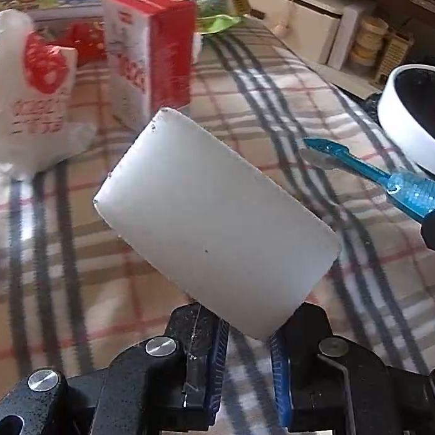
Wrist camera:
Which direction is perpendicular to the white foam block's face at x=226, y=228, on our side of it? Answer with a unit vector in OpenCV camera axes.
[-0.04, 0.07, -1.00]

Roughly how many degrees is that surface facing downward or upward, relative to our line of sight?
down by 5 degrees

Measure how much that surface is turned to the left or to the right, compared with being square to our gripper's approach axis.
right by 1 degree

